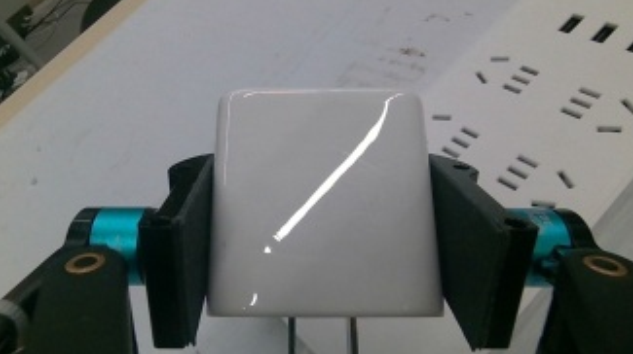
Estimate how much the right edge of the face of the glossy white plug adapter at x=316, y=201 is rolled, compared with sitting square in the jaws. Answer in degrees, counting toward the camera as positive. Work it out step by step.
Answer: Normal (right, down, forward): [0.03, -0.31, -0.95]
Line between the fingertips: [1.00, 0.00, 0.08]
Result: 3
